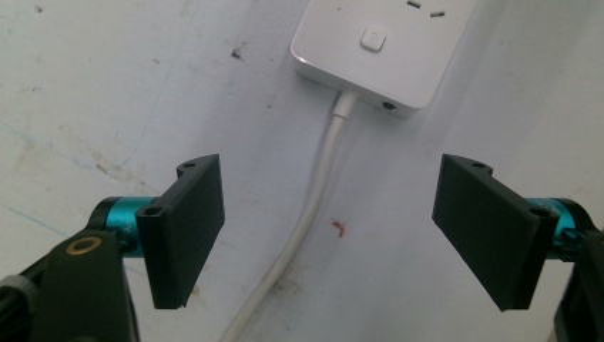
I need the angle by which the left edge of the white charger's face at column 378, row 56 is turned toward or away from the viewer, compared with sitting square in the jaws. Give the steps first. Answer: Normal (right, down, forward): x=-0.08, y=-0.01, z=-1.00
Line between the fingertips: x=1.00, y=0.00, z=0.00
Result: 5 deg away
